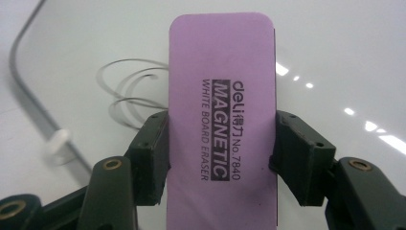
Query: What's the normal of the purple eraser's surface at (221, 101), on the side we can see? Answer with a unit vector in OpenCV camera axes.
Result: x=-0.04, y=0.05, z=-1.00
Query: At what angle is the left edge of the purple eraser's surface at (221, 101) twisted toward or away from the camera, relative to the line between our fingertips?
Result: 3° away.
